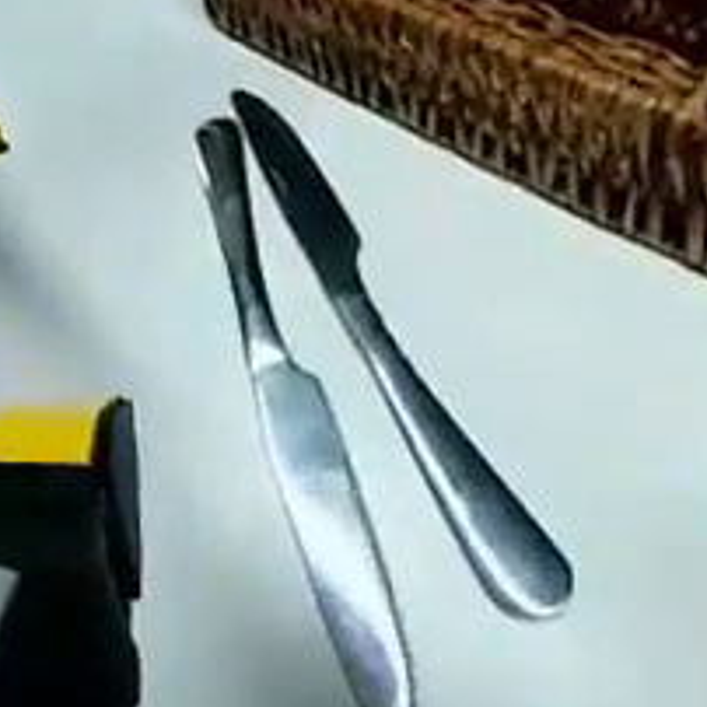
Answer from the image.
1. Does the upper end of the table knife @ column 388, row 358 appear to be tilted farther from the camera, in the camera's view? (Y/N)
Y
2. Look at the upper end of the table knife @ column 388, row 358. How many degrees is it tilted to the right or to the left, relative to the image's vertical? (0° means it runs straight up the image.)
29 deg left
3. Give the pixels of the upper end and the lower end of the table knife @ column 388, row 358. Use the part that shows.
column 248, row 85 and column 546, row 619
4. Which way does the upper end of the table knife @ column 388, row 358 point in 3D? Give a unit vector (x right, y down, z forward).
[-0.36, -0.74, 0.57]
